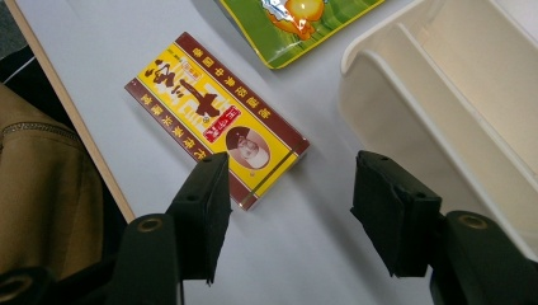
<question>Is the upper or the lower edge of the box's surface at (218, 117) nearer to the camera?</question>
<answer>the lower edge</answer>
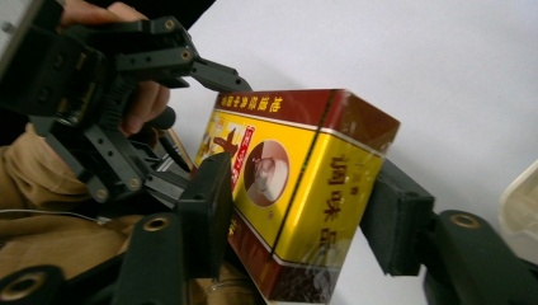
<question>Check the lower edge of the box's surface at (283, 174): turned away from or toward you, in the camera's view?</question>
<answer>toward me</answer>
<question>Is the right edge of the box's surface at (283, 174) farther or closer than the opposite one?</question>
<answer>closer</answer>
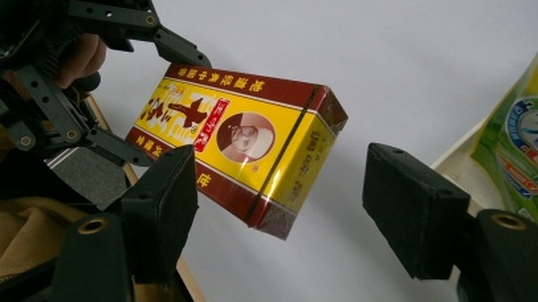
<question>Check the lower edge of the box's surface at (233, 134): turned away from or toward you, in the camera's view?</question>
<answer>toward me</answer>
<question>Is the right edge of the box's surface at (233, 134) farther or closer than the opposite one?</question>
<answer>closer</answer>
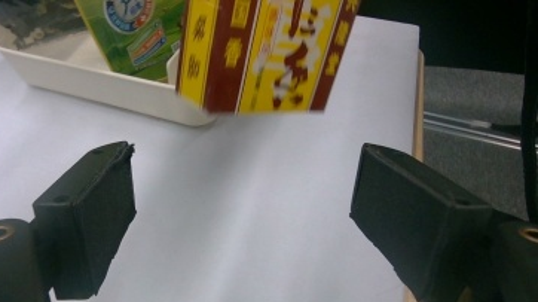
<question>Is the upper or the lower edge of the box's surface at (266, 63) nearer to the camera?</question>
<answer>the upper edge</answer>
